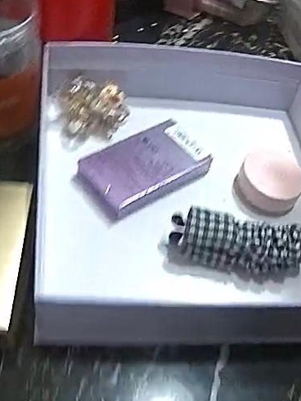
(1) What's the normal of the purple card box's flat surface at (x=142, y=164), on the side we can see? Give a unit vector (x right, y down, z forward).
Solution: [0.15, -0.59, -0.79]
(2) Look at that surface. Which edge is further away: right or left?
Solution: right
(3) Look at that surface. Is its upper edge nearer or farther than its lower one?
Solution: farther
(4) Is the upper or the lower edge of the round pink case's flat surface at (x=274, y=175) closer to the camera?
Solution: lower
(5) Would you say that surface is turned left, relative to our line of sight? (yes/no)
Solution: no
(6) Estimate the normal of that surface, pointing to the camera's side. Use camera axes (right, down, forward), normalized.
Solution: [0.14, -0.59, -0.80]
